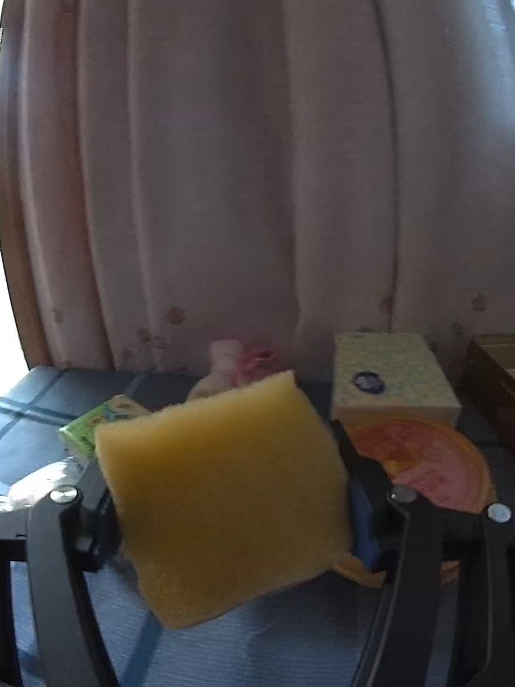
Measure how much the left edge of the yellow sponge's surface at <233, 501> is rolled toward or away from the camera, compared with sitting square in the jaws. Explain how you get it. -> Normal (right, down, forward): x=0.19, y=-0.56, z=-0.81
Line between the fingertips: x=1.00, y=0.01, z=0.08
Result: 7° toward
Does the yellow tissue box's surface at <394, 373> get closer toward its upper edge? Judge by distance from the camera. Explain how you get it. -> Normal (right, down, forward): x=-0.05, y=-0.91, z=-0.42
Result: no
